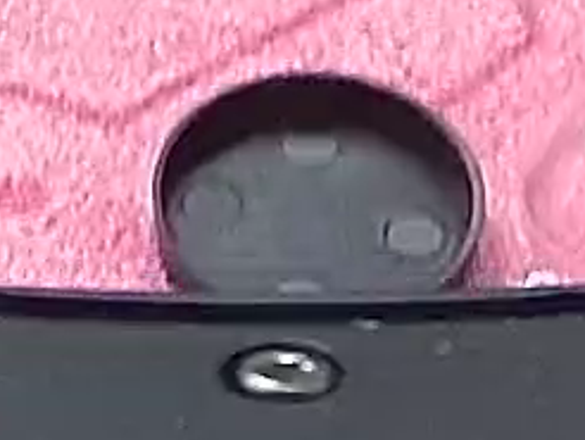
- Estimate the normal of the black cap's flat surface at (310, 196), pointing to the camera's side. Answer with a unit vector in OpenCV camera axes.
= x=0.04, y=-0.58, z=-0.81
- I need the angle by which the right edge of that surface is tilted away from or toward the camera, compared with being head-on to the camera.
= 3 degrees away from the camera.
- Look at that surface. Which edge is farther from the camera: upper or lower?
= The upper edge.
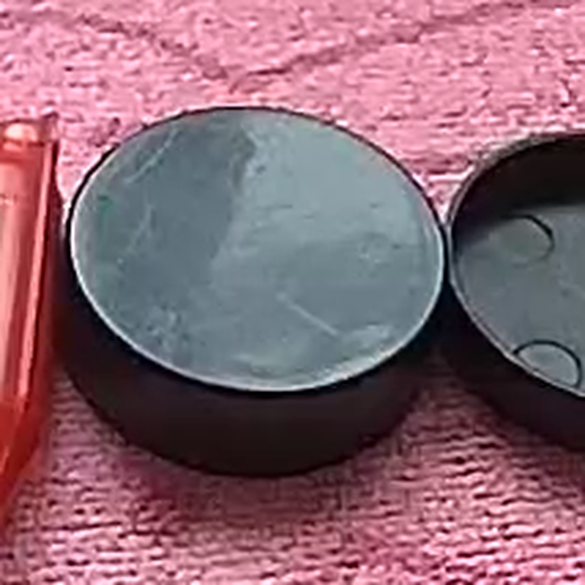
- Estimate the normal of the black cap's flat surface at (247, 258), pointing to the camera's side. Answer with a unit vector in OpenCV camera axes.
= x=0.11, y=-0.65, z=-0.75
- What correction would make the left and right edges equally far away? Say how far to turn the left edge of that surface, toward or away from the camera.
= Turn it 8 degrees away from the camera.
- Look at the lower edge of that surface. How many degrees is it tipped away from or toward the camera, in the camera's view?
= 42 degrees toward the camera.
